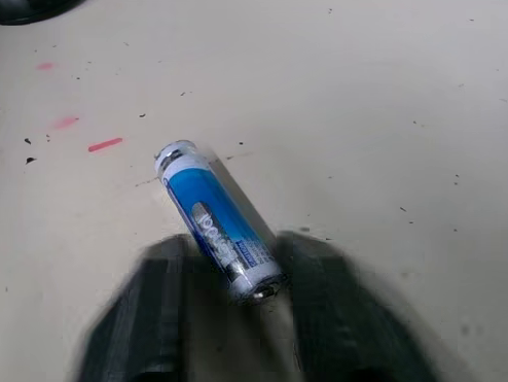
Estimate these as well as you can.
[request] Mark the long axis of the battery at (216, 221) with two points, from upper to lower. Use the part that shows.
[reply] (166, 146) and (267, 298)
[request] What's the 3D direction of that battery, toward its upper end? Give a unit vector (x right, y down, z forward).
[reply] [-0.52, -0.68, 0.51]
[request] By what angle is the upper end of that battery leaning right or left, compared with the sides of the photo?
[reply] 34° left
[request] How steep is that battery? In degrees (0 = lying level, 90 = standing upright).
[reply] 1°
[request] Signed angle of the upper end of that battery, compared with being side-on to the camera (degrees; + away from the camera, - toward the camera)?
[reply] 32
